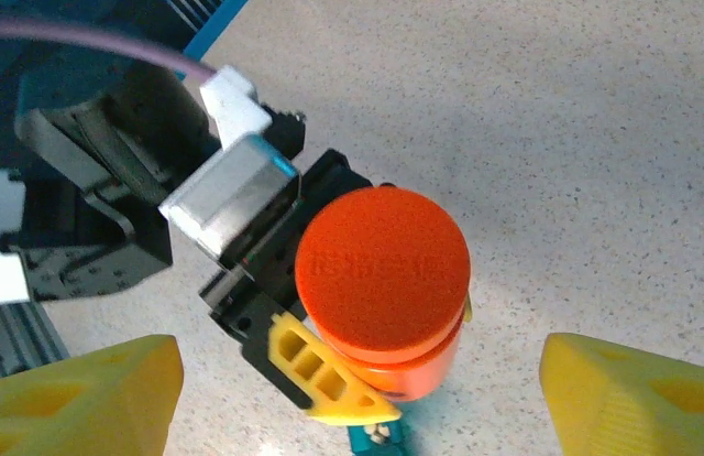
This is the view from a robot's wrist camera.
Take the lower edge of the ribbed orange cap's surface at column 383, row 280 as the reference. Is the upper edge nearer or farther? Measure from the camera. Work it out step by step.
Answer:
Normal (right, down, forward): (-0.09, -0.37, -0.92)
Result: farther
